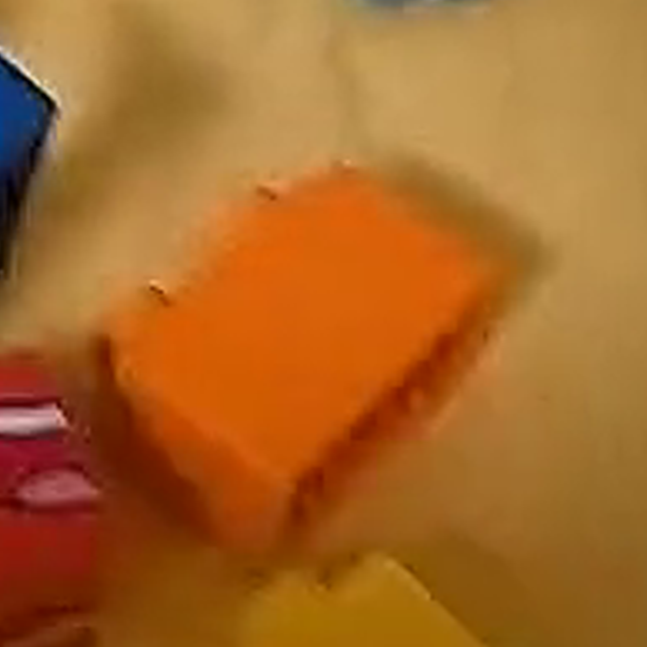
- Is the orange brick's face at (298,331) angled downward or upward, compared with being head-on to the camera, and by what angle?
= 34 deg up.
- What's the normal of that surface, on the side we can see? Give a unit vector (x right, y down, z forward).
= (0.17, -0.55, -0.82)
